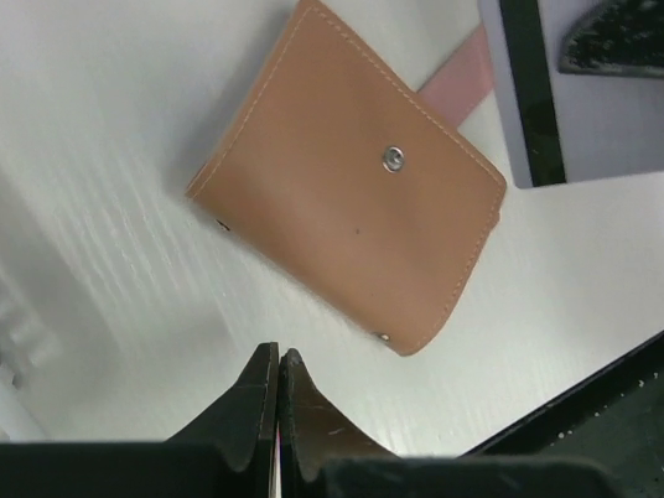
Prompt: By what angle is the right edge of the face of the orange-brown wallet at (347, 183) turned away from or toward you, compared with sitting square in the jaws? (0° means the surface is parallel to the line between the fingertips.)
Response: Away from me by 22°.

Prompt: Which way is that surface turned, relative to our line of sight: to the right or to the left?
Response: To the right.

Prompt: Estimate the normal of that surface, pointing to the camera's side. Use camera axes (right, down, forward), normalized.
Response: x=0.46, y=0.07, z=-0.88

